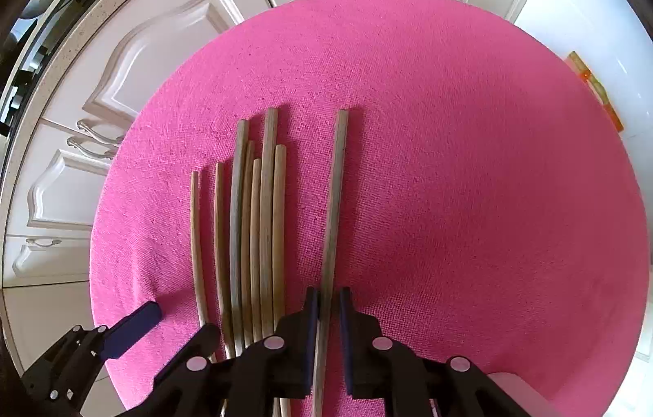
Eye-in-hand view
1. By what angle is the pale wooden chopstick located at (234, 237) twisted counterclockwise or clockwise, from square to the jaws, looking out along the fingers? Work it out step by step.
Ends: upper (243, 119); lower (240, 355)
Axis, lower to upper (right, down, forward): (0.02, -0.99, 0.11)
Fingers: (0.00, -0.17, 0.99)
Result: Clockwise by 1 deg.
